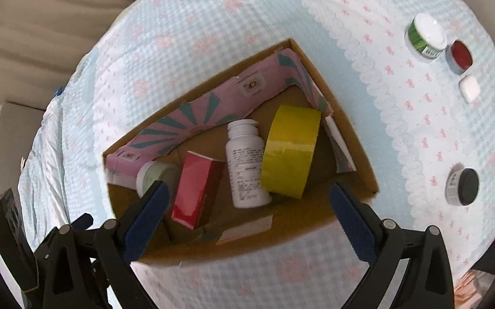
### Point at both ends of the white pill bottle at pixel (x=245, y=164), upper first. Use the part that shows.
(x=241, y=119) and (x=250, y=208)

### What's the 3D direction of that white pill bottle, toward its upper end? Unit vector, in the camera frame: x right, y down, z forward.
(-0.10, -0.98, 0.18)

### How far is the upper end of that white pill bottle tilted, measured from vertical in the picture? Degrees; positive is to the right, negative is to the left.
-6

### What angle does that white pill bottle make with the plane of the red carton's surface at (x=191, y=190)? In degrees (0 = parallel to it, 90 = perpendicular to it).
5°

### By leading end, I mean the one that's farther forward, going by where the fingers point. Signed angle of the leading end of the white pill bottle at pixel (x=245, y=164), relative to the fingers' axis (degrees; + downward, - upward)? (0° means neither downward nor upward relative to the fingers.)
-57

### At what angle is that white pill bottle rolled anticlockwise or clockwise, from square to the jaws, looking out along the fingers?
7° anticlockwise

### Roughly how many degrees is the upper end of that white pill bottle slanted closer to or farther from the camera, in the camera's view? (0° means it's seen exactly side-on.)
8° farther from the camera

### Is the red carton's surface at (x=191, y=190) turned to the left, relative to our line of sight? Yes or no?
yes

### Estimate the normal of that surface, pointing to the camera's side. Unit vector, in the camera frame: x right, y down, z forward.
(-0.26, -0.06, -0.96)

